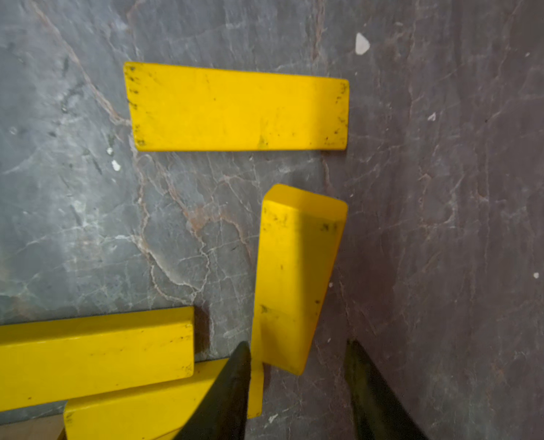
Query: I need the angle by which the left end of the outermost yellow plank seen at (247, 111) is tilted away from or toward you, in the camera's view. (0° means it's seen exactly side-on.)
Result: 11° toward
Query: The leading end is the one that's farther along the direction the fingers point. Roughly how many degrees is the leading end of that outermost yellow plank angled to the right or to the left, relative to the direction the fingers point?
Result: 70° right
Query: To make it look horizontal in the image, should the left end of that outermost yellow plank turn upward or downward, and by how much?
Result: Turn it 2° down
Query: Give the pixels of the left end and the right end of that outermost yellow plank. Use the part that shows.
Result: (128, 106) and (349, 115)
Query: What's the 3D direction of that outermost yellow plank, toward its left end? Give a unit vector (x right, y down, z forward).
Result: x=-0.97, y=0.10, z=-0.23
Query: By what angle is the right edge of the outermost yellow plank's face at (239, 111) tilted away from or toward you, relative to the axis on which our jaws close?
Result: 20° away
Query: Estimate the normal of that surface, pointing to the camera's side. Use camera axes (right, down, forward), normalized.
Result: x=0.25, y=0.25, z=-0.94
